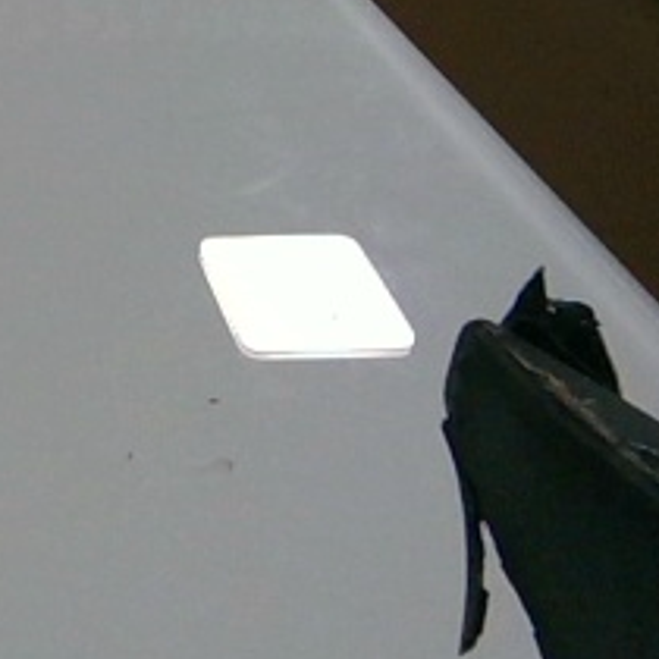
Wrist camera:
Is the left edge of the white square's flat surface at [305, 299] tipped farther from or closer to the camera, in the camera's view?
closer
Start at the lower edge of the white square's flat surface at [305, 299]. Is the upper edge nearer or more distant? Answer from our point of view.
more distant
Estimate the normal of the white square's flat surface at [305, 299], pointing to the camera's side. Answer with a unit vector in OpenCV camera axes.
x=0.22, y=-0.77, z=-0.60
